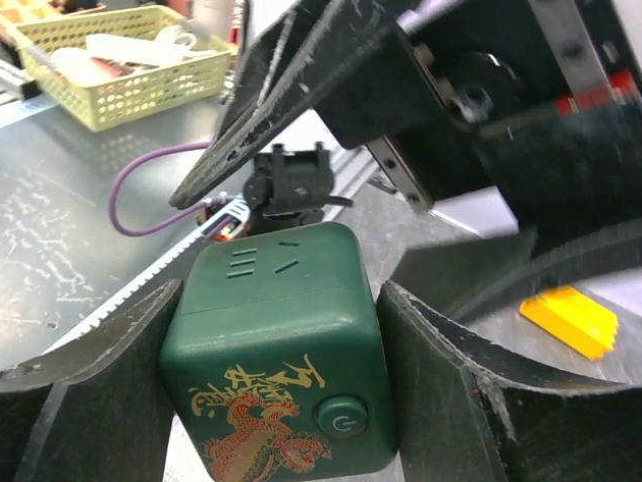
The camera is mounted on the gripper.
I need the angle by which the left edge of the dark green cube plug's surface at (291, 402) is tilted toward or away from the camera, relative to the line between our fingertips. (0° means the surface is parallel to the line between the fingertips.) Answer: 0°
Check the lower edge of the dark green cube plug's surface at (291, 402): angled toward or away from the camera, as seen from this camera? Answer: away from the camera
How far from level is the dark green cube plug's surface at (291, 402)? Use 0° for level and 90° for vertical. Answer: 67°
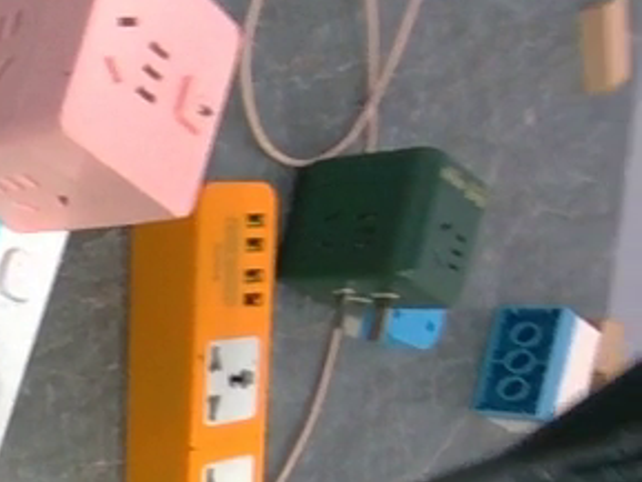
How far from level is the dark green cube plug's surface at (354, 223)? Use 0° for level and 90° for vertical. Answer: 90°
